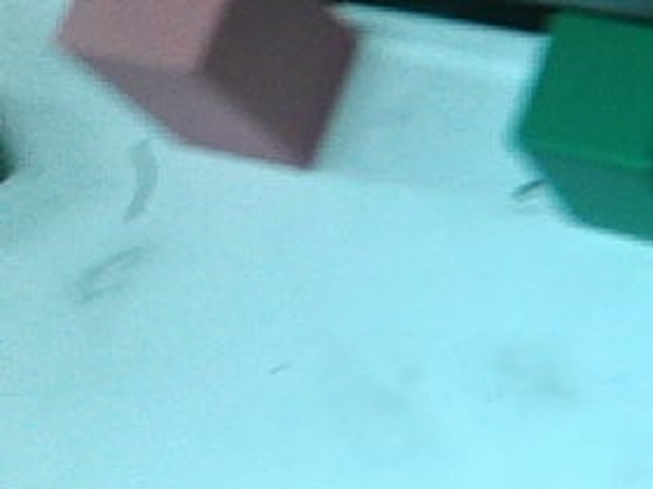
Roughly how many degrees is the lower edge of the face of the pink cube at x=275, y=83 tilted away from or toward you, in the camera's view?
5 degrees away.

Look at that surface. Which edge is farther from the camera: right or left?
Right.

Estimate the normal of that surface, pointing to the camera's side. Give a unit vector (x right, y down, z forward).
x=0.77, y=0.12, z=-0.62

